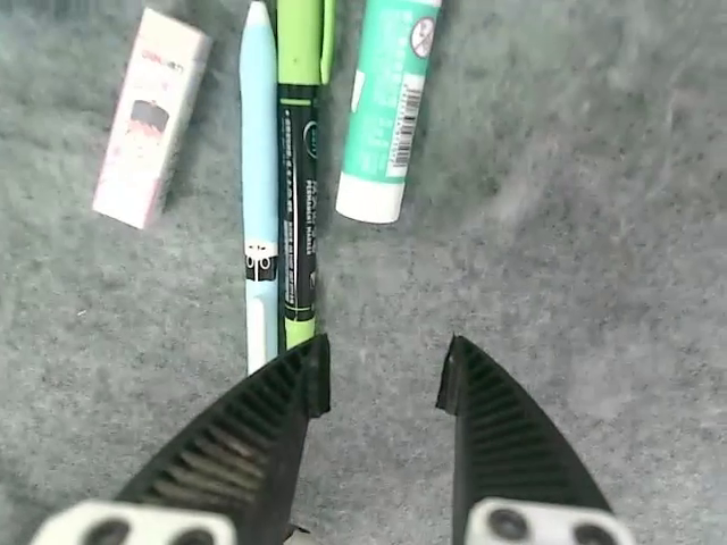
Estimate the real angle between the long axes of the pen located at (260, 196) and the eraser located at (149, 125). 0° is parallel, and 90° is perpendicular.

20 degrees

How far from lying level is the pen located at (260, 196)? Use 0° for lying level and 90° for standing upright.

1 degree

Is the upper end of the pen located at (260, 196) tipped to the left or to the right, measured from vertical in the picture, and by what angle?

1 degree left

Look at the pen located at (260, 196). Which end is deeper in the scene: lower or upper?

Lower

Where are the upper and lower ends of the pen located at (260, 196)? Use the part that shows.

(257, 1) and (262, 372)

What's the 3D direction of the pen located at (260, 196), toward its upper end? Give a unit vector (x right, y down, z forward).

[0.05, -0.94, -0.35]

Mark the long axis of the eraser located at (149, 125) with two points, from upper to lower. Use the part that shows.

(179, 21) and (120, 224)

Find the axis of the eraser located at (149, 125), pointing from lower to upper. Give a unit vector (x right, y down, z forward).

[0.37, -0.90, -0.24]

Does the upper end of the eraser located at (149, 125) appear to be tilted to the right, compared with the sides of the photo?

Yes

